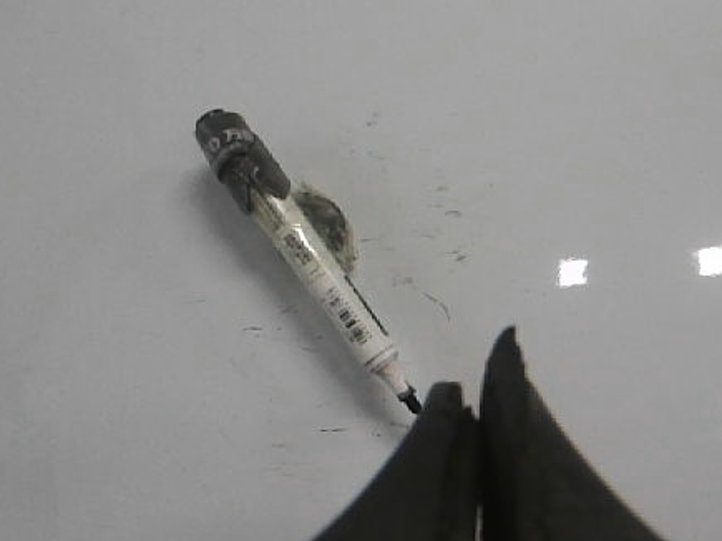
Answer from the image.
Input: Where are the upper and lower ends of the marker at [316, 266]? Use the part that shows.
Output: [210, 110] and [416, 414]
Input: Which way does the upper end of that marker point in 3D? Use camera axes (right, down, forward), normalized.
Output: [-0.55, -0.82, 0.13]
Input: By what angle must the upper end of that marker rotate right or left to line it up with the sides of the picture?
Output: turn it 34° right
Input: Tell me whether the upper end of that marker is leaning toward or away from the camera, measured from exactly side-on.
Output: away
